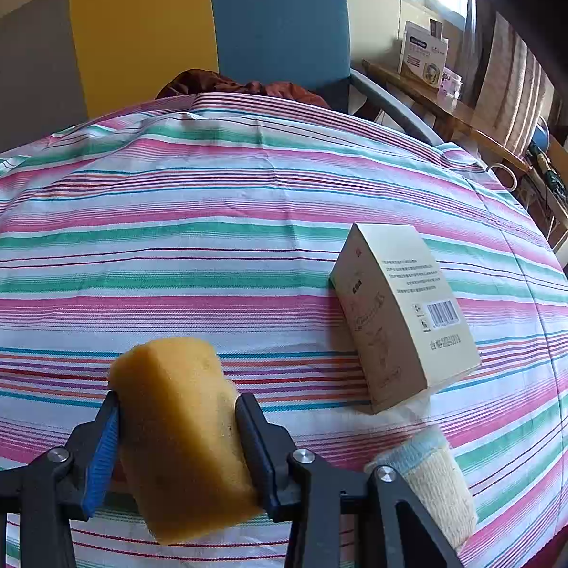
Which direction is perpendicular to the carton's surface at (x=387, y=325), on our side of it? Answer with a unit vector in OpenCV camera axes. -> x=-0.93, y=0.09, z=-0.35
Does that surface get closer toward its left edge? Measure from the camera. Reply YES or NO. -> NO
